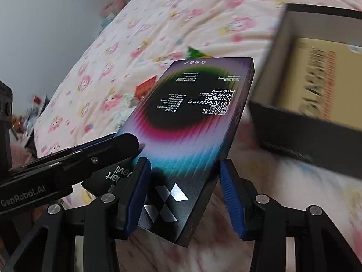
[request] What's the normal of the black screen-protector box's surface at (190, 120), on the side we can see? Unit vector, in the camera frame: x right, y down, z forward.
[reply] x=-0.34, y=-0.55, z=-0.76
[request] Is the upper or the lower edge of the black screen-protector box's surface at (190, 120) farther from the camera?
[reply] the upper edge
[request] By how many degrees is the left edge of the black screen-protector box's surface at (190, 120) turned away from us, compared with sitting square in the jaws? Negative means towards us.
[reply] 19
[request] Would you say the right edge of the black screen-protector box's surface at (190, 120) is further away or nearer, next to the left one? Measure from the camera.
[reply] nearer
